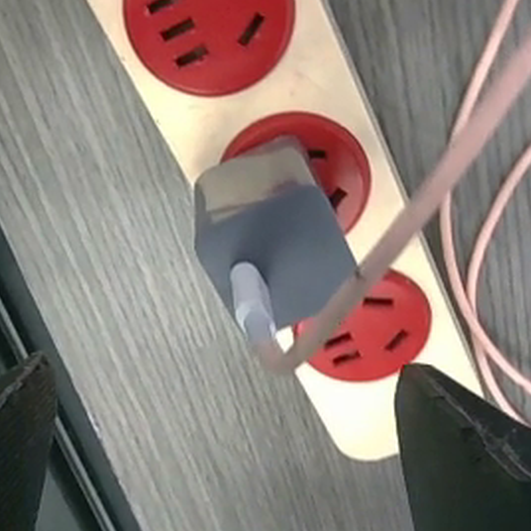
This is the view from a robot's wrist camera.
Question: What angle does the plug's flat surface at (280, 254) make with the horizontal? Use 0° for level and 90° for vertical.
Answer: 7 deg.

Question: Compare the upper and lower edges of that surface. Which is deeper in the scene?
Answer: Lower.

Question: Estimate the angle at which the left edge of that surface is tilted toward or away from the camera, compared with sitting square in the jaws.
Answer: Toward by 3 deg.

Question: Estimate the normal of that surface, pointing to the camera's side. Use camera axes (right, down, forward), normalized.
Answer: x=0.09, y=0.43, z=-0.90

